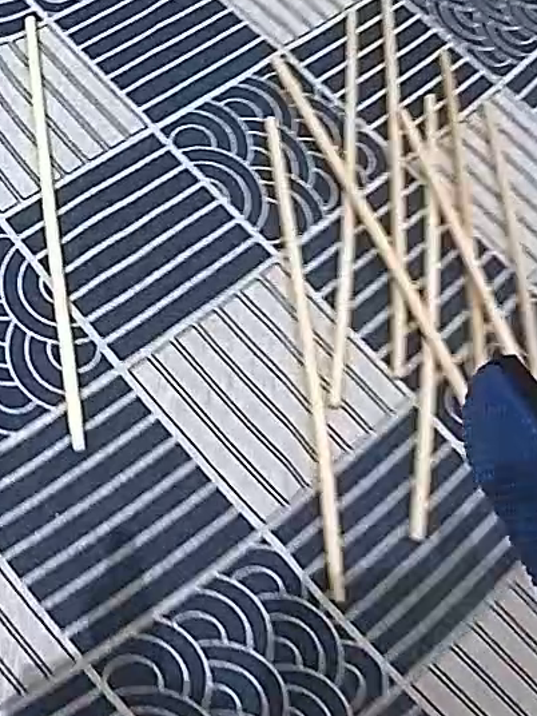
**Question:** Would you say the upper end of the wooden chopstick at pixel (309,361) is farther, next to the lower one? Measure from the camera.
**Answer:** yes

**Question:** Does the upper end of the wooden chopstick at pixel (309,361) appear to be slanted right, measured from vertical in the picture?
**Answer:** no

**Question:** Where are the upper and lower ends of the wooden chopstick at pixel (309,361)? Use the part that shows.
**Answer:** (269,117) and (340,603)

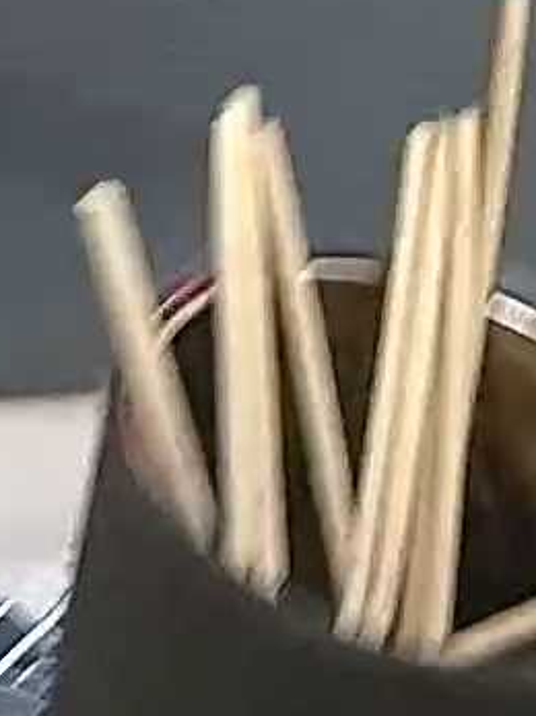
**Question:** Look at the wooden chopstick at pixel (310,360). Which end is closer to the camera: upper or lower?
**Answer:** the upper end

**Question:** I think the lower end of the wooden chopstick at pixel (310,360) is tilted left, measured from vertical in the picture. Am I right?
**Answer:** no

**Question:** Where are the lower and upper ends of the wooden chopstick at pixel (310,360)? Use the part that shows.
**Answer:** (349,601) and (268,119)

